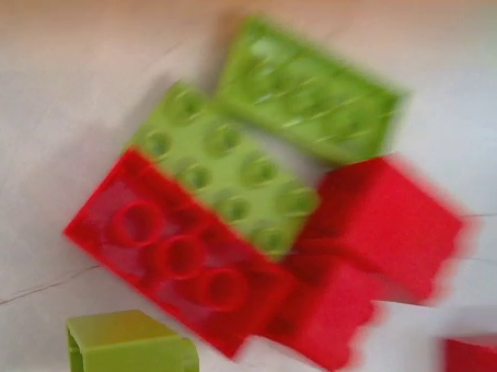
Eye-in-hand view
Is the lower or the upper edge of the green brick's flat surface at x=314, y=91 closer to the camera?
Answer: the lower edge
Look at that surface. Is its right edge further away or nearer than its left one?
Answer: further away
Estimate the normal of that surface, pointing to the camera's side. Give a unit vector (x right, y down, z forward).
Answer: (0.40, -0.11, -0.91)
